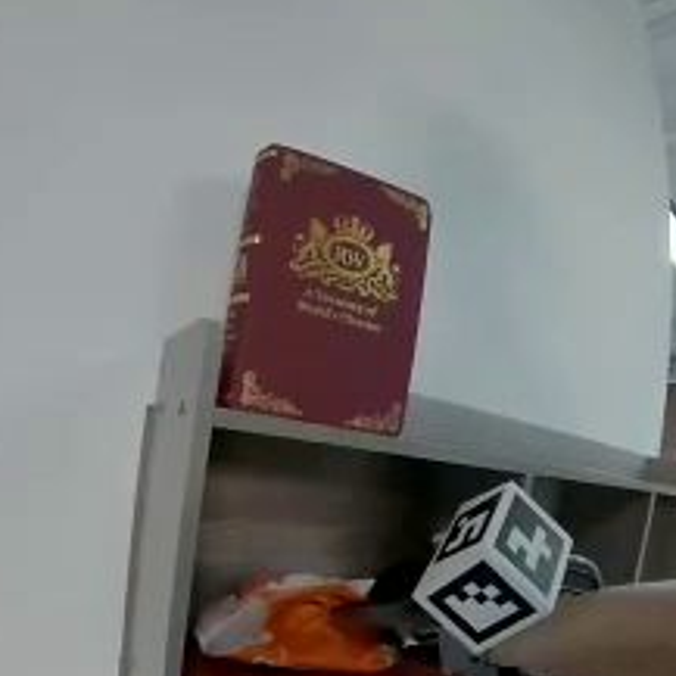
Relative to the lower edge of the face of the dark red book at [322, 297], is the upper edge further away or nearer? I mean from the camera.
Further away
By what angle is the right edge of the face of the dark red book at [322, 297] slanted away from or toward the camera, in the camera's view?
24 degrees away
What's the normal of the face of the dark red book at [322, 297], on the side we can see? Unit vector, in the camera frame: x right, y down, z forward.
x=0.43, y=-0.14, z=-0.89
